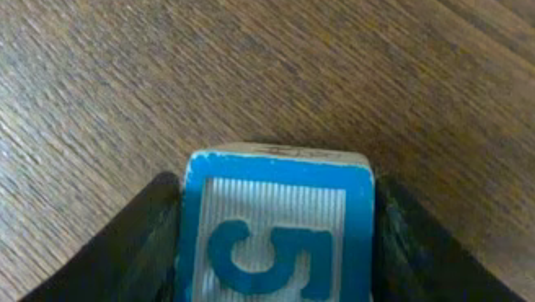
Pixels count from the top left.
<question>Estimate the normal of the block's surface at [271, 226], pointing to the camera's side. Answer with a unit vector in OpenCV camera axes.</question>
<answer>(-0.07, 0.12, -0.99)</answer>
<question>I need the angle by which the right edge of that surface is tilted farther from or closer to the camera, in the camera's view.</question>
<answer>closer by 4 degrees</answer>
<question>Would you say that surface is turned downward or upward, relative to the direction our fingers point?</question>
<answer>up</answer>
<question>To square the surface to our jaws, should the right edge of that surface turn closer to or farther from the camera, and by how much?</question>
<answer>turn it farther from the camera by 3 degrees</answer>
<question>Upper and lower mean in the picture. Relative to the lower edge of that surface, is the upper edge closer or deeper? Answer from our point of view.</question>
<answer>closer</answer>
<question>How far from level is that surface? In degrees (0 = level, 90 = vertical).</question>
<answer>6 degrees</answer>
